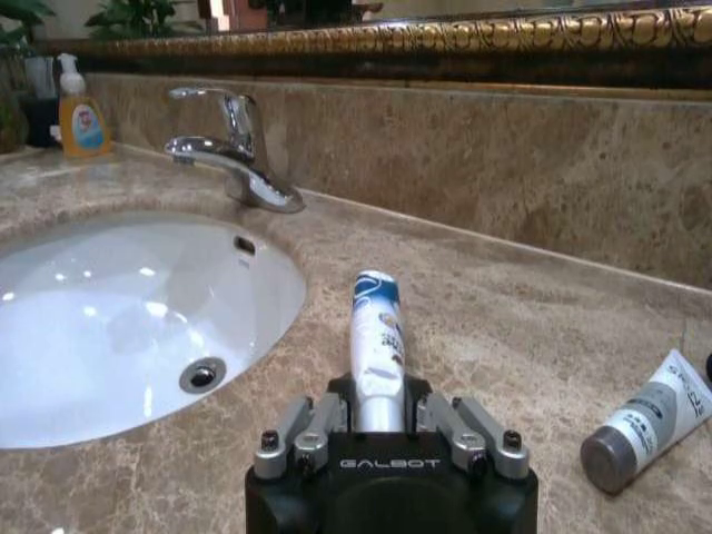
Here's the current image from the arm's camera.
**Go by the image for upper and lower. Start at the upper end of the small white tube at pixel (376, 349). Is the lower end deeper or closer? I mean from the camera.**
Closer.

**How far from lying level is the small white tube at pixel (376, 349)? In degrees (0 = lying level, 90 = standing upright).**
55°.

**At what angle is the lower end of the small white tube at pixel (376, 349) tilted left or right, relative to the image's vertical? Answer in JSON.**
{"direction": "right", "degrees": 3}

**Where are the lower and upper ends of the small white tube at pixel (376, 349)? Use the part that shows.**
(380, 433) and (373, 270)

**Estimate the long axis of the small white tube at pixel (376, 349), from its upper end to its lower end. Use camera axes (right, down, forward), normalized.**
(-0.02, 0.44, -0.90)

